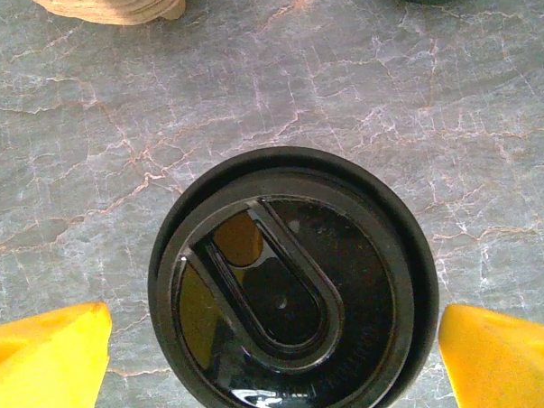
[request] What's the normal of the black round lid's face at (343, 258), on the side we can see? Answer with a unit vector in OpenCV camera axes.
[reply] (-0.19, 0.08, -0.98)
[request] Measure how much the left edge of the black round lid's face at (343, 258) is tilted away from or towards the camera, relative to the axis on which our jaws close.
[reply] away from the camera by 11 degrees
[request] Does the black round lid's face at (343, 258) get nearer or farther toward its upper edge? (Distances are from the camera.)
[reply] nearer
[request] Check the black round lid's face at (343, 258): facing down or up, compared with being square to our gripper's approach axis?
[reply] up
